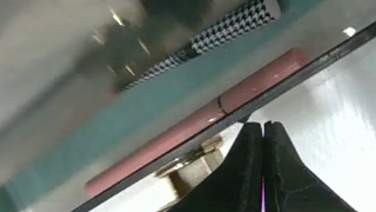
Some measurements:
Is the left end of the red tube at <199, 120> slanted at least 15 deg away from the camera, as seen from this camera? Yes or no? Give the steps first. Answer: Ends: left <86, 193>; right <304, 53>
Axis, right to left (right, down, forward): [-0.66, 0.45, 0.60]
Result: Yes.
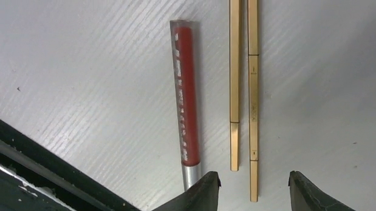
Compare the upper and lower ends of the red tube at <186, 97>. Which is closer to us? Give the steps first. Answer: Ends: lower <191, 166>; upper <182, 20>
Axis, upper to lower (right, down, forward): [0.04, 0.94, 0.35]
Result: The upper end.
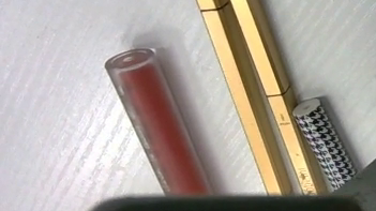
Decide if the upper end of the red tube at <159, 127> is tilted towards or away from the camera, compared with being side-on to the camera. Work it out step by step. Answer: Ends: upper <126, 51>; lower <192, 201>
Axis, lower to upper (right, down, forward): [-0.31, -0.85, -0.42]
Result: Towards the camera.
